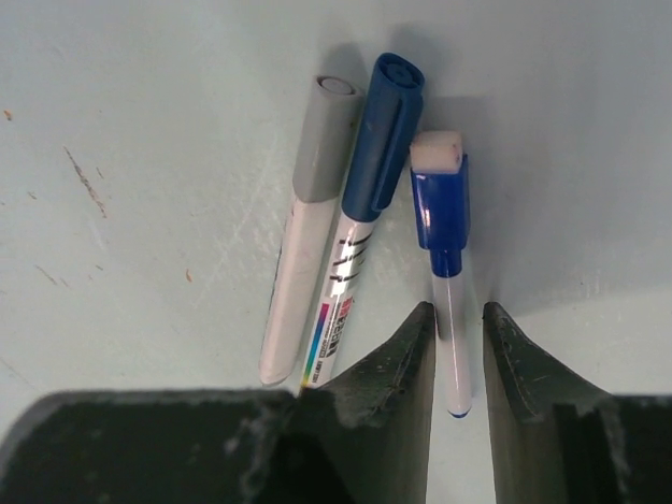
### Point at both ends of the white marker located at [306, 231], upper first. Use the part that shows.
[343, 80] and [270, 384]

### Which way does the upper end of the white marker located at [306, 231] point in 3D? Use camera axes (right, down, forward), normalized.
[0.21, -0.73, -0.65]

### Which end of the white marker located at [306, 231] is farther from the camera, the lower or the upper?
lower

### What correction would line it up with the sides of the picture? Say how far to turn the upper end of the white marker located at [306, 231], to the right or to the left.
turn it left by 13 deg

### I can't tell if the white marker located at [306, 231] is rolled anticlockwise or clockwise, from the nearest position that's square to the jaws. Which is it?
clockwise

